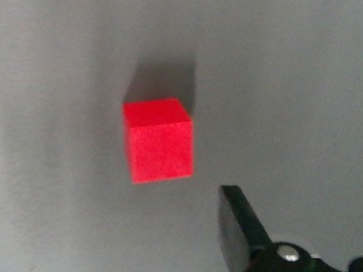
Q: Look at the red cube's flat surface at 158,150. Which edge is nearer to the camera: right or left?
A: Left
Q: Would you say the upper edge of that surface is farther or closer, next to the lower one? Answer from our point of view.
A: Closer
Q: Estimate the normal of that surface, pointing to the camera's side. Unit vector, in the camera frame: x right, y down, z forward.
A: [0.26, 0.42, -0.87]
